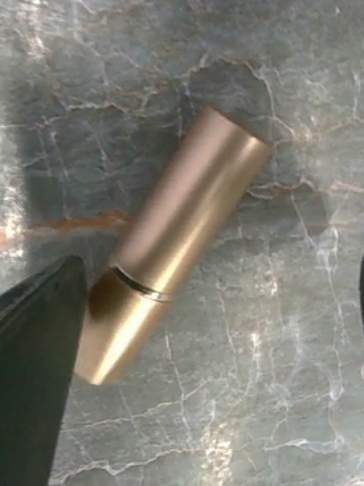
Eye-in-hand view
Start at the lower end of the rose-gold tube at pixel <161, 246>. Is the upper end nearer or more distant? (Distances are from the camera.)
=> Nearer.
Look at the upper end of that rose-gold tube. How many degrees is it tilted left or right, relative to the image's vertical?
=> Right by 32 degrees.
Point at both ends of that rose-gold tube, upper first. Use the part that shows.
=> <236, 123> and <80, 376>
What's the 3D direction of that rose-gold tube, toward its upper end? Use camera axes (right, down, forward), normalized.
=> x=0.51, y=-0.82, z=-0.25
